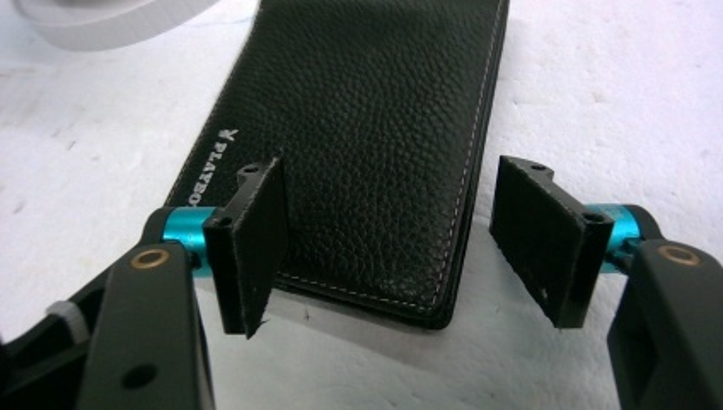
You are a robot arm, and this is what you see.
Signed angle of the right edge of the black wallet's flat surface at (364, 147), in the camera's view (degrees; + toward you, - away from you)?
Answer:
15
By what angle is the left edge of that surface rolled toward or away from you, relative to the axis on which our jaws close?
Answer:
away by 13 degrees
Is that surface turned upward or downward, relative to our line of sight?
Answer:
up
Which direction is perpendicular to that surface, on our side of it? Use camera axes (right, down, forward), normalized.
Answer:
[-0.22, -0.40, -0.89]
